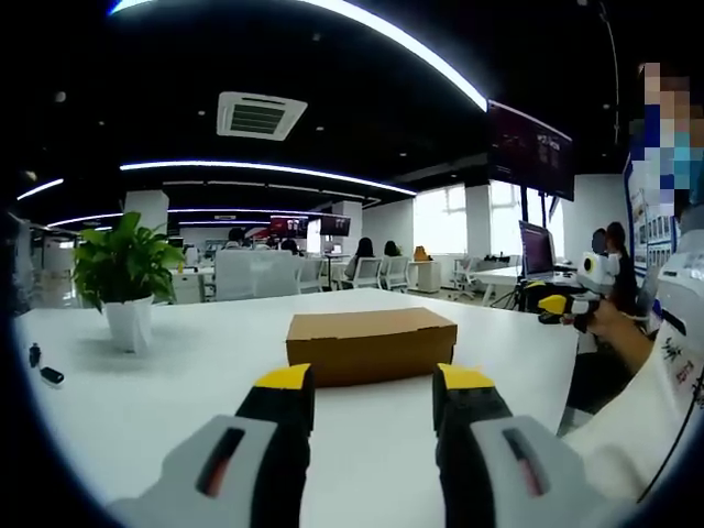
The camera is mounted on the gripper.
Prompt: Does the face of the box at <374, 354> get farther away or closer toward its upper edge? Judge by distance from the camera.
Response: closer

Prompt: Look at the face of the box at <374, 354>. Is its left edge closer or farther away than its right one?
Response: closer

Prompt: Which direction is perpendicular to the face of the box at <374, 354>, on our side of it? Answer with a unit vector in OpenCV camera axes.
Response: [0.14, 0.10, -0.98]

